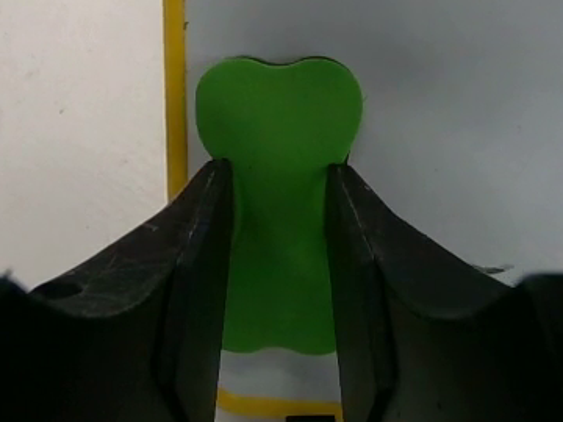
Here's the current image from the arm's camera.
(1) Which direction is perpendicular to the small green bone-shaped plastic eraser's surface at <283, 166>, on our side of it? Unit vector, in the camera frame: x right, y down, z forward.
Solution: [0.10, 0.18, -0.98]
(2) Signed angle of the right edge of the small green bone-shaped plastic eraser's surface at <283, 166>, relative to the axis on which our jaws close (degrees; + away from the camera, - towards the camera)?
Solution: 5
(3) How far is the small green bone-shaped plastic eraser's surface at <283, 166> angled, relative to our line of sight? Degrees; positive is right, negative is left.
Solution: 6
